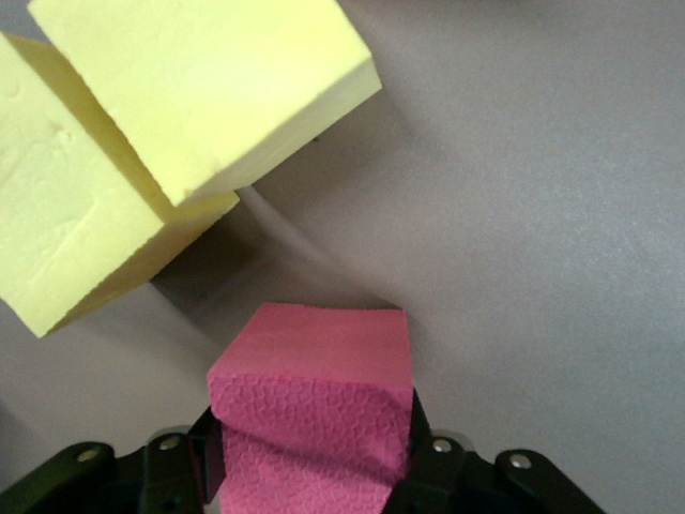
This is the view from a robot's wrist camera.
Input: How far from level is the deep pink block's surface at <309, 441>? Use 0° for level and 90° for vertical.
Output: 1°
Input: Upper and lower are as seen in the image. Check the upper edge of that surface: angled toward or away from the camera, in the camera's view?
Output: toward the camera
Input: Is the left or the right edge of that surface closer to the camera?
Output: the right edge
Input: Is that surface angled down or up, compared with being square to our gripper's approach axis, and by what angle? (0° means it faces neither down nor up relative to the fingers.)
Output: 10° down
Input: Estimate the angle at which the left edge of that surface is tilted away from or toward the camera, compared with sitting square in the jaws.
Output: 6° away from the camera
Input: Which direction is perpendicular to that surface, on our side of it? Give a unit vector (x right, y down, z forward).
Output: (-0.12, 0.24, -0.96)
